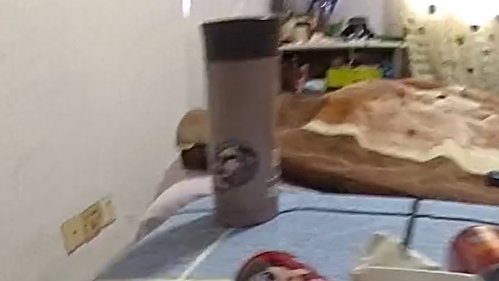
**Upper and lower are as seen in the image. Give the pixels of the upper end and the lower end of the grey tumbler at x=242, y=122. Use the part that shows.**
x=246, y=17 and x=244, y=228

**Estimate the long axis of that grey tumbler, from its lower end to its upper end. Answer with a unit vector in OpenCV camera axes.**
x=-0.03, y=-0.98, z=-0.19

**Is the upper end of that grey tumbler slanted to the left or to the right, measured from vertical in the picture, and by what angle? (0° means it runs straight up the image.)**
0 degrees

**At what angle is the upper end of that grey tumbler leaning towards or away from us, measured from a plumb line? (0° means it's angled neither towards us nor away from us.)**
Towards by 1 degree

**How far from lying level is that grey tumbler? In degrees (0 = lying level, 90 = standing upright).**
87 degrees

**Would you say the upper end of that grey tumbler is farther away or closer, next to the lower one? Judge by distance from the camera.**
Closer

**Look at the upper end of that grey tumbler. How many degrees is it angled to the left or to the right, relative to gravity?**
Right by 3 degrees

